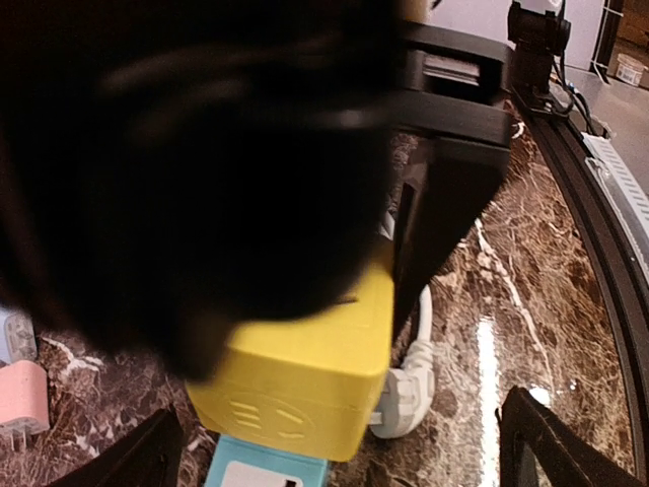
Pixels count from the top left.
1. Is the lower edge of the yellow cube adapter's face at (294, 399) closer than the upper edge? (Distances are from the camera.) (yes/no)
no
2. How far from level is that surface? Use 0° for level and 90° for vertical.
76°
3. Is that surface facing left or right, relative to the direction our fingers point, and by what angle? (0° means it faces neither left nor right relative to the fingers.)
left by 11°
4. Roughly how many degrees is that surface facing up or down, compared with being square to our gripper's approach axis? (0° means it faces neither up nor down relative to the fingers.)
down by 11°
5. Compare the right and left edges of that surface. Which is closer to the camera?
the right edge
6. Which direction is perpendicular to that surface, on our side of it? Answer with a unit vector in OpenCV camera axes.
(-0.18, 0.56, -0.81)
